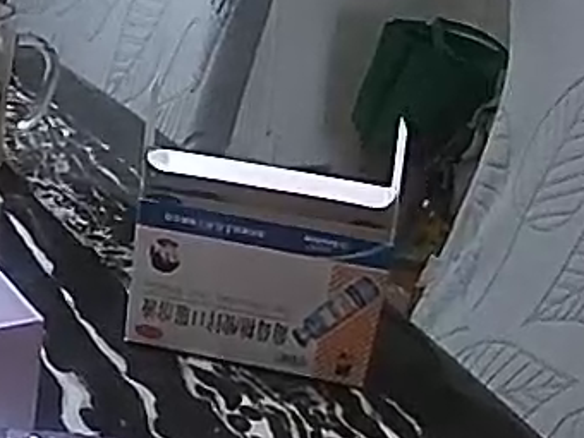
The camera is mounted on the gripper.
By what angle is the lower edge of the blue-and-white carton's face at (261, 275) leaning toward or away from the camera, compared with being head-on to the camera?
away from the camera by 21 degrees

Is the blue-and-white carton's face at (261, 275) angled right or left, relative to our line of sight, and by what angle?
left by 4 degrees

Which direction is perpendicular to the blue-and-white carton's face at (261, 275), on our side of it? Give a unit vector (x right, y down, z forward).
[-0.03, 0.32, -0.95]

